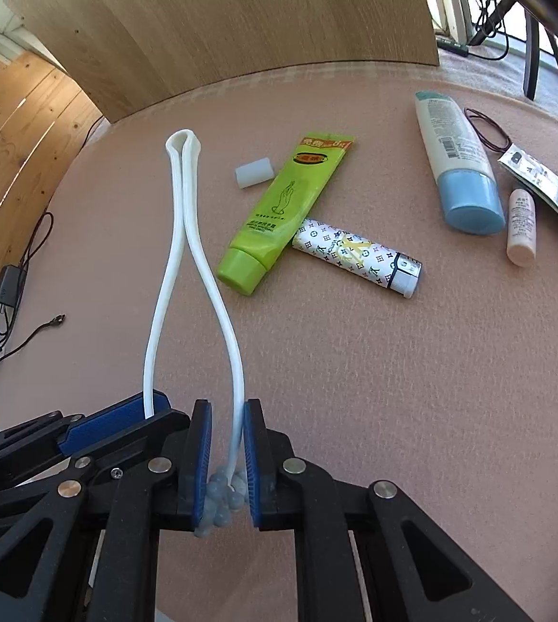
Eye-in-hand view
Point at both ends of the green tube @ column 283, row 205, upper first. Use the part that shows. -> column 337, row 127 and column 230, row 286
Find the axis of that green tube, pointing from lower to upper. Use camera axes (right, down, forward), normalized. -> x=0.50, y=-0.83, z=0.24
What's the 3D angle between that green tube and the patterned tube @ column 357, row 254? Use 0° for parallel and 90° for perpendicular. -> 85 deg
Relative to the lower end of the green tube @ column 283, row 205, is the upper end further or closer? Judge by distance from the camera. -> further
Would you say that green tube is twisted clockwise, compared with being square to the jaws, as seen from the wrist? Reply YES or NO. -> YES
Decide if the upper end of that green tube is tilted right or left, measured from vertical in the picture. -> right
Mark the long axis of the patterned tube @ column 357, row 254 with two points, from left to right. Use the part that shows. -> column 295, row 229 and column 417, row 283
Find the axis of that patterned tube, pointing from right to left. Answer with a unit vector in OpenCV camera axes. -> x=-0.78, y=-0.44, z=0.44
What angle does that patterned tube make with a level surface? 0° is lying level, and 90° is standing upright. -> 0 deg
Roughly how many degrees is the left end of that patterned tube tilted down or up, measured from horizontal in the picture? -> up by 24 deg
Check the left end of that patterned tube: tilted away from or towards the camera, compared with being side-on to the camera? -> away
